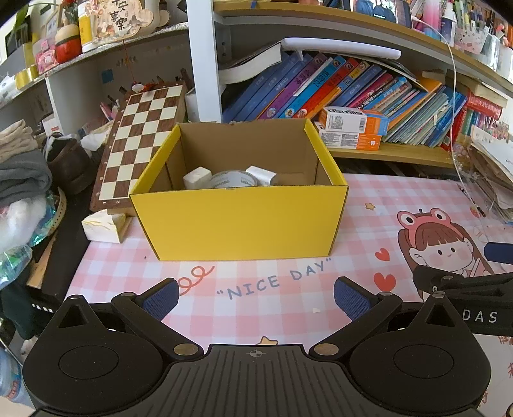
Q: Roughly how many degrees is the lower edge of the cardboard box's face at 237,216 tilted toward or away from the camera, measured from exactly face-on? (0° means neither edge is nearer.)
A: Away by 42 degrees
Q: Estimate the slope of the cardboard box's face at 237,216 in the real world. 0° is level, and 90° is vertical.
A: 90 degrees
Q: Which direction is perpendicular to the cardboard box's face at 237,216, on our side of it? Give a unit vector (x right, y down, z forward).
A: [0.02, 0.65, -0.76]
